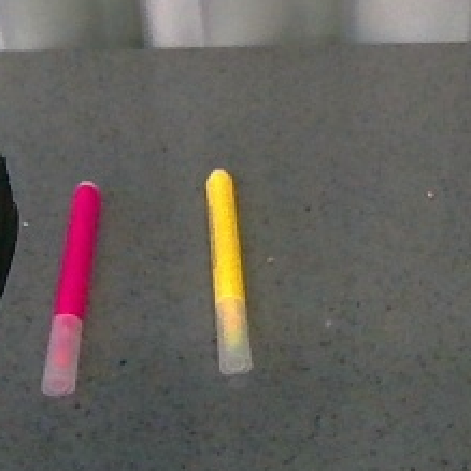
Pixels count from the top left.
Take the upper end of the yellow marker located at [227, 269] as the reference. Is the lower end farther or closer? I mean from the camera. closer
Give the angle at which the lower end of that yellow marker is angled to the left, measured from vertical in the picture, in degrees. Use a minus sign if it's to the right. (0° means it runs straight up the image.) -5
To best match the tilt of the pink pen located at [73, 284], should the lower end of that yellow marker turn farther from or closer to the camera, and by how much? 0 degrees
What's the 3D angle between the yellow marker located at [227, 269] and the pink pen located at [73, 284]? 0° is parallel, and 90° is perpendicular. 4 degrees
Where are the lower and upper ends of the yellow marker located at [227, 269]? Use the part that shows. [237, 373] and [217, 170]
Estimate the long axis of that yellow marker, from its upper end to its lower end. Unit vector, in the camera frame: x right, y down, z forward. [0.09, 0.75, -0.65]
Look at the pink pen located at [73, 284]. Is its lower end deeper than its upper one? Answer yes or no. no
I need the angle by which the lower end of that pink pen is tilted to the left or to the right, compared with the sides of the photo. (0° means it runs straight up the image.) 9 degrees left
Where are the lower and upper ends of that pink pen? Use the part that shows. [56, 395] and [89, 181]
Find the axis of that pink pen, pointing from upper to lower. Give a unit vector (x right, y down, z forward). [0.03, 0.76, -0.65]
